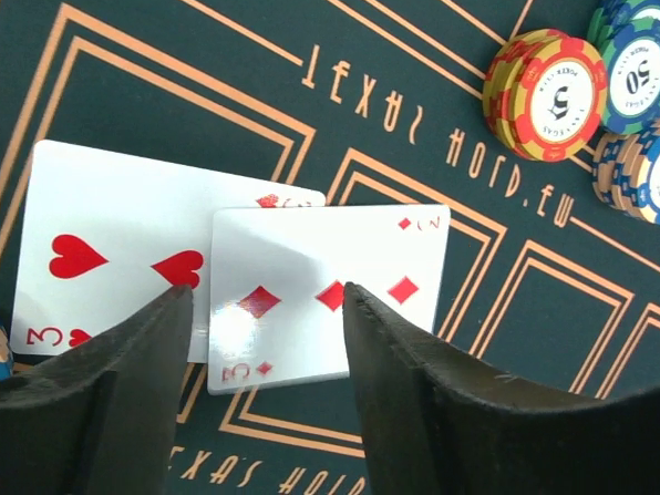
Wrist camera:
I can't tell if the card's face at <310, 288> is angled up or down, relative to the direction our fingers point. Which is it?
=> Up
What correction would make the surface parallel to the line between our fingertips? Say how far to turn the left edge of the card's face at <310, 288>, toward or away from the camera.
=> Turn it 18 degrees away from the camera
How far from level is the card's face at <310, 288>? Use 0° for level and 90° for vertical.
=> 0 degrees
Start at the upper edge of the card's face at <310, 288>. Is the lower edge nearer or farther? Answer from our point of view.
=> Farther
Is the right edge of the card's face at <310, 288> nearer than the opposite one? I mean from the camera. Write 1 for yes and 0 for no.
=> 0
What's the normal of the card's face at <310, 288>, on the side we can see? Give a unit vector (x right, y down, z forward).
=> x=0.42, y=0.29, z=-0.86
